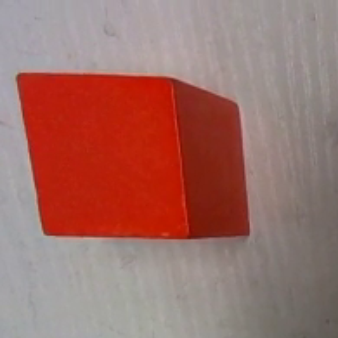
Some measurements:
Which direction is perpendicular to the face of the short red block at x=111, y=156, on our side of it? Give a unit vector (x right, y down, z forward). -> x=-0.45, y=-0.03, z=-0.89
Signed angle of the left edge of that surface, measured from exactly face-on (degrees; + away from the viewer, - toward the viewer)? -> 30
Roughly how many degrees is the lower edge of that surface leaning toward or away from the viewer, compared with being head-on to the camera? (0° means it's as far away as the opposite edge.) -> Toward by 2 degrees
